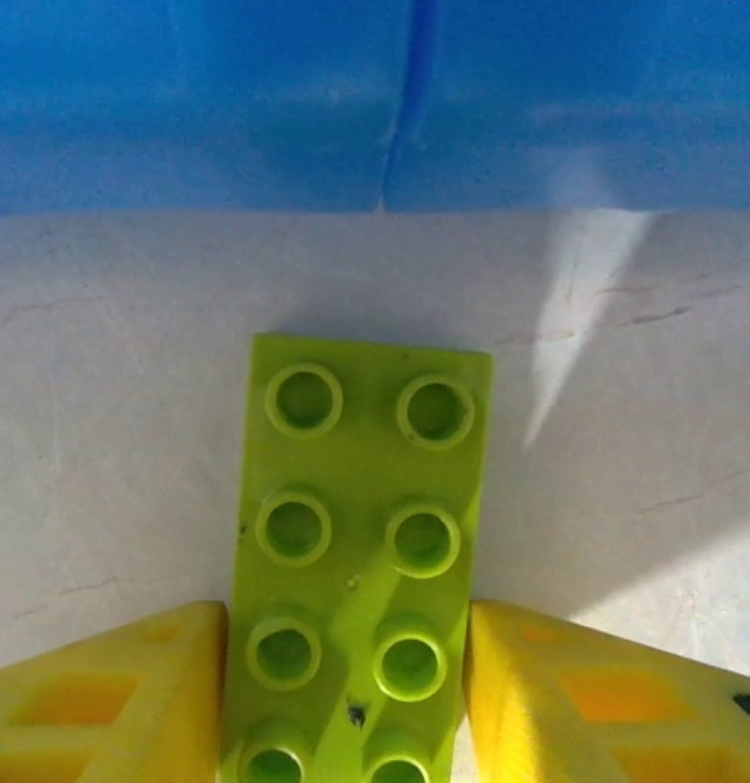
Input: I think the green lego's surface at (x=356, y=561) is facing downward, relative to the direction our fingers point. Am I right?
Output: no
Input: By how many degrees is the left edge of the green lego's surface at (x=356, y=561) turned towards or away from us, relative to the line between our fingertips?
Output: 0 deg
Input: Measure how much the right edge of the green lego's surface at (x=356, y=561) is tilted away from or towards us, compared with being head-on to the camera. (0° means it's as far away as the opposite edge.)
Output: 1 deg away
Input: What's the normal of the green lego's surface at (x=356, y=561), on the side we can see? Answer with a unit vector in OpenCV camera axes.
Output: [0.05, 0.04, -1.00]
